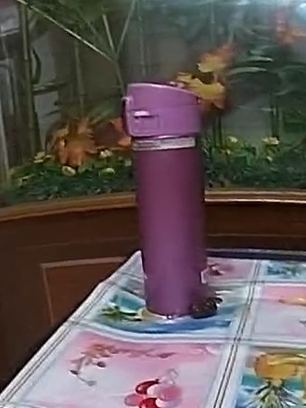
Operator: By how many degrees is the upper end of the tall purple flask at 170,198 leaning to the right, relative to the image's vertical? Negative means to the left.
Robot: -4
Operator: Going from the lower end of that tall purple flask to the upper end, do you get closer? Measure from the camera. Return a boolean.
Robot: True
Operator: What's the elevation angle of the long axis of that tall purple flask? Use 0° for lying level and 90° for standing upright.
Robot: 87°
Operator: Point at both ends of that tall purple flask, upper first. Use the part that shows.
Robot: 162,81 and 177,316
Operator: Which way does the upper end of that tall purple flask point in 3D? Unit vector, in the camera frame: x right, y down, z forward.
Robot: x=-0.08, y=-0.98, z=-0.17
